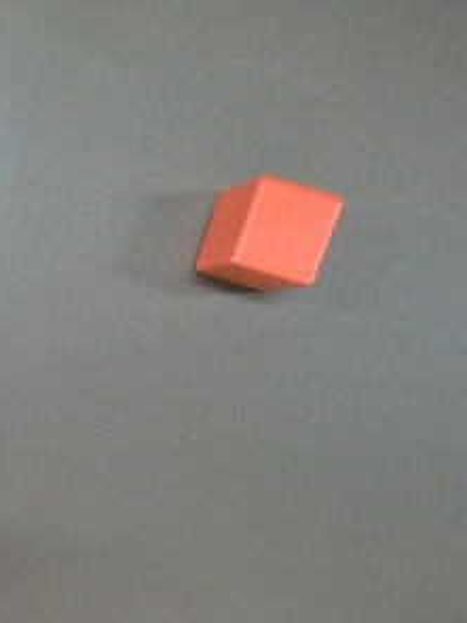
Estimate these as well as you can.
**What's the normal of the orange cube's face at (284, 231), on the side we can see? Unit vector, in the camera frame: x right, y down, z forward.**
(0.45, -0.01, -0.89)

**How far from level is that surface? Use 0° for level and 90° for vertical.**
1 deg

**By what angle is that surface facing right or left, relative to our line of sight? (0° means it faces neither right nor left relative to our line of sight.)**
29 deg right

